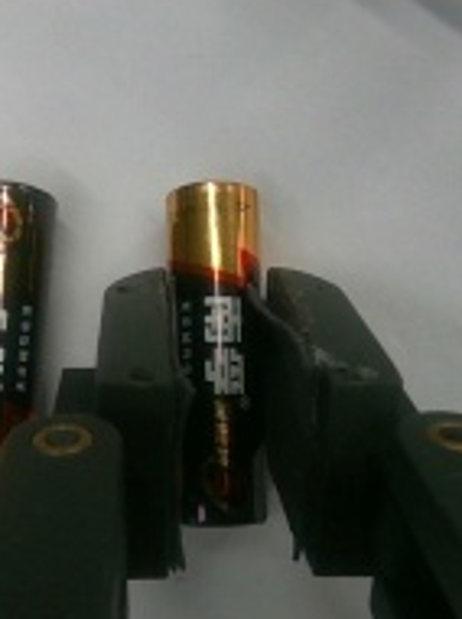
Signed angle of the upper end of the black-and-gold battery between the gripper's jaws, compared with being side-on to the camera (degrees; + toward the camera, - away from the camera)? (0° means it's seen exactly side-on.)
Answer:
-8
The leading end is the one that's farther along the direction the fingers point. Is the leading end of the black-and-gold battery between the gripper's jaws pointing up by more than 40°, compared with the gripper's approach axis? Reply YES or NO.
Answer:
YES
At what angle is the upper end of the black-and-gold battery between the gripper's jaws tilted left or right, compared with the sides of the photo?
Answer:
Left by 4°.
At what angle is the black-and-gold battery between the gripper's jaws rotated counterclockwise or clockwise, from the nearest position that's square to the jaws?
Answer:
Counterclockwise by 4°.
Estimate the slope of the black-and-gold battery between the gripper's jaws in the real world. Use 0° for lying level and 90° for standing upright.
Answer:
1°.
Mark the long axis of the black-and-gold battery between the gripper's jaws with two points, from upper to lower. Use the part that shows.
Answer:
[207, 183] and [230, 523]
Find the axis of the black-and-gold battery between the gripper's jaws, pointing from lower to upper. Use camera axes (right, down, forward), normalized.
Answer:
x=-0.07, y=-0.98, z=0.19
